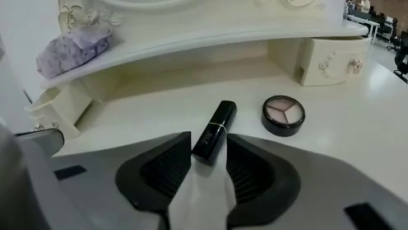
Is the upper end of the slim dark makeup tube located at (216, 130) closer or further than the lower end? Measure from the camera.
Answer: Further
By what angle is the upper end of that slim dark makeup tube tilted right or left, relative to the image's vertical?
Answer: Right by 26°
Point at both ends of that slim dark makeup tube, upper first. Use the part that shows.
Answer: (230, 101) and (200, 161)
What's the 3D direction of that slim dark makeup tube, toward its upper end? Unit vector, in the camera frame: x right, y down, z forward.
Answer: (0.47, -0.77, 0.44)
